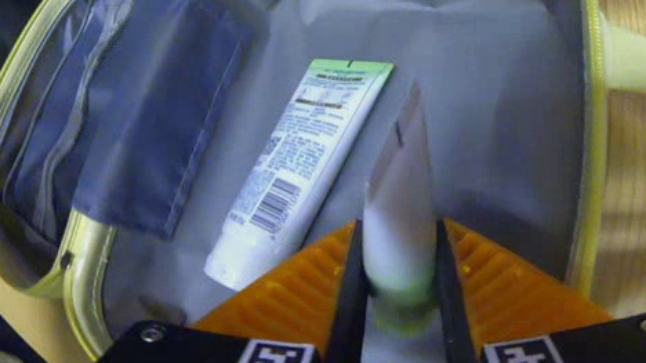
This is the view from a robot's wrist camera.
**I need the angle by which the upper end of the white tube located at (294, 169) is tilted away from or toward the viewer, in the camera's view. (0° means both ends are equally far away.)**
2° away

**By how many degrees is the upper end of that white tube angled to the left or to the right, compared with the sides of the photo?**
29° right

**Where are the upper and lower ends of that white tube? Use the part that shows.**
(361, 50) and (229, 288)

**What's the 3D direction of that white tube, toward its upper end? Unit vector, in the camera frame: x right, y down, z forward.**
(0.43, -0.90, 0.04)

